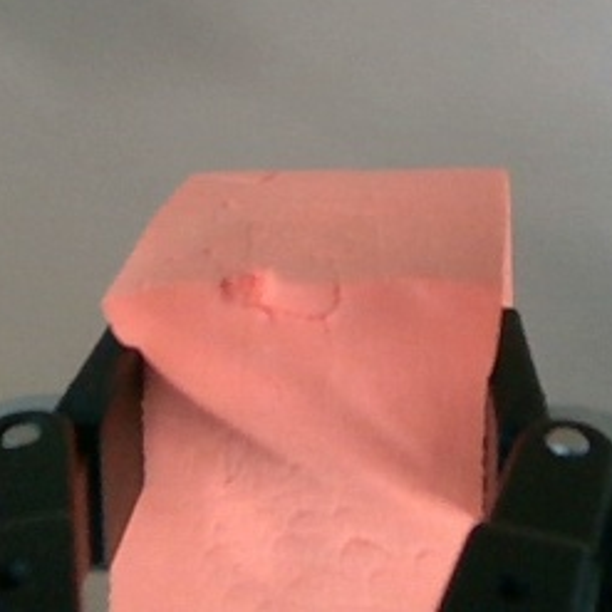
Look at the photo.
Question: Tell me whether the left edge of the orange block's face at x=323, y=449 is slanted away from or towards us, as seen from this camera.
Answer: Away from us.

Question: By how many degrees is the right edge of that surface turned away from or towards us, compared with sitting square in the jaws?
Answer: 5° towards us.

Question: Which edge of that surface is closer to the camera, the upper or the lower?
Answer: The upper edge.

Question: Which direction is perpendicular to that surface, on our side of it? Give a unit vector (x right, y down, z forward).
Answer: [-0.16, 0.29, -0.94]

